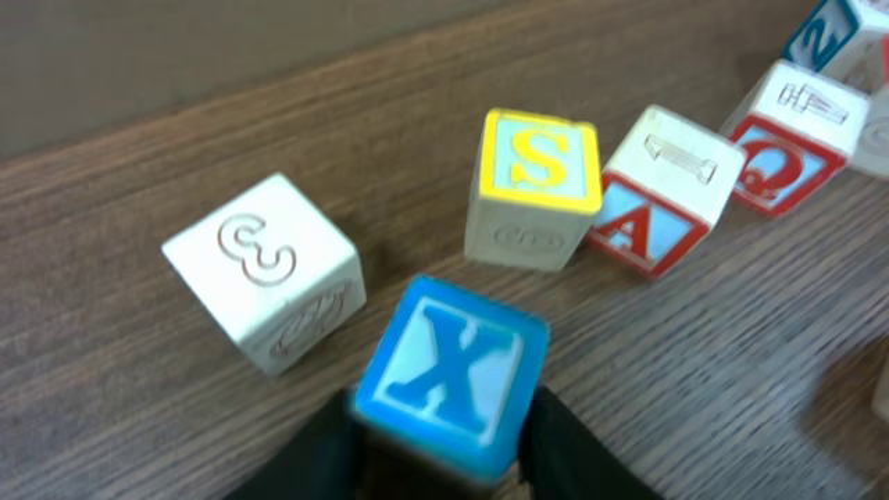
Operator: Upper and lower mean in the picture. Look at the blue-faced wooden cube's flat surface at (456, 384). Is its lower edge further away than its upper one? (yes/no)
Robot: no
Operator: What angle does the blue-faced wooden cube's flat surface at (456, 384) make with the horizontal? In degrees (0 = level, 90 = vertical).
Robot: 3°
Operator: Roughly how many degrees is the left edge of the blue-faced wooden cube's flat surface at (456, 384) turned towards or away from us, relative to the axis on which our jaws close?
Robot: towards us by 1°
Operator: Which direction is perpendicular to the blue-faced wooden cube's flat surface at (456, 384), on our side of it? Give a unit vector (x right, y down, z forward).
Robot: [0.01, -0.49, -0.87]
